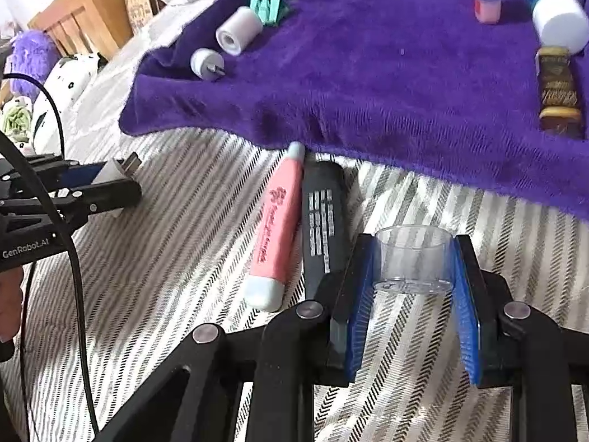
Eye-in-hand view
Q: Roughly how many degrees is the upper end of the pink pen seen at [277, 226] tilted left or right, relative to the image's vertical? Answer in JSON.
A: {"direction": "right", "degrees": 11}
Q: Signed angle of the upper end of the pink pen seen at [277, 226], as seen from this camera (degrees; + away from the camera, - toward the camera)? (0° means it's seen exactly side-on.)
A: 23
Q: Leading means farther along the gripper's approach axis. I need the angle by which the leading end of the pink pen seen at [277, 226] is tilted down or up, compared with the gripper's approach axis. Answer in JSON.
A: {"direction": "up", "degrees": 40}
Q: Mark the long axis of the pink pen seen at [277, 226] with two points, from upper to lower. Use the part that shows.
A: [296, 142] and [264, 312]
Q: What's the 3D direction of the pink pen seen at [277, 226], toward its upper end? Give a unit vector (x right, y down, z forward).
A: x=0.17, y=-0.91, z=0.39
